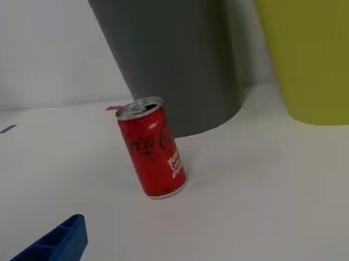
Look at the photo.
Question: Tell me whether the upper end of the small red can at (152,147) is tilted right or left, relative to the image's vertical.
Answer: left

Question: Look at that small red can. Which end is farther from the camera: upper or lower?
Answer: the lower end

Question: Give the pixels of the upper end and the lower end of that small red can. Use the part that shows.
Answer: (138,99) and (167,196)

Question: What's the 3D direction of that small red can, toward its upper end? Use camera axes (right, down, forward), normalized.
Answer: [-0.24, -0.90, -0.37]

